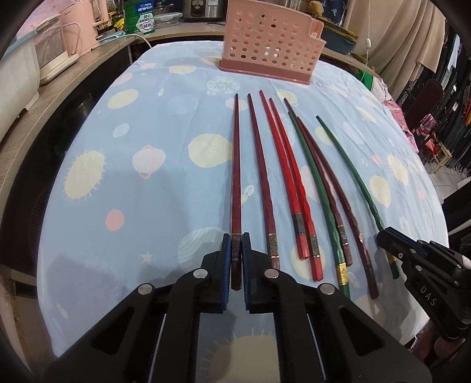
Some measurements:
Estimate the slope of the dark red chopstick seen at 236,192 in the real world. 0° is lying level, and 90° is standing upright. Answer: 3°
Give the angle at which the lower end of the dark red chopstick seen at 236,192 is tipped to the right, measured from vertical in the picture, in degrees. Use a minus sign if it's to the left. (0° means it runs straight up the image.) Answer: 0
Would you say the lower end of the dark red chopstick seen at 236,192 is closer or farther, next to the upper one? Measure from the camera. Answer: Closer
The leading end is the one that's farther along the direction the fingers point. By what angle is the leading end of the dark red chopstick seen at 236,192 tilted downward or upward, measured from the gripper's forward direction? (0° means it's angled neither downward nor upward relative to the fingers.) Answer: 43° up
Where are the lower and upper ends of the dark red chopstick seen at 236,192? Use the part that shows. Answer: 236,290 and 236,93
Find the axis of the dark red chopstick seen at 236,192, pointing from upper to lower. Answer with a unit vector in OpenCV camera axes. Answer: [0.00, 0.85, -0.53]
